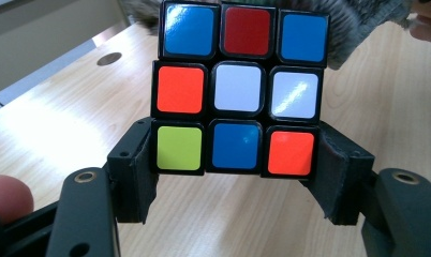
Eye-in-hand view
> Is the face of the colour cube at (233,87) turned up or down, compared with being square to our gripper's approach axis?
up
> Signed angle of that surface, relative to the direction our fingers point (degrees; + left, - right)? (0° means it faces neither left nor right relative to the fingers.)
1
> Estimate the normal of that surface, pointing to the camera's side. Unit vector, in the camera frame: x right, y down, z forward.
(0.03, 0.09, -1.00)
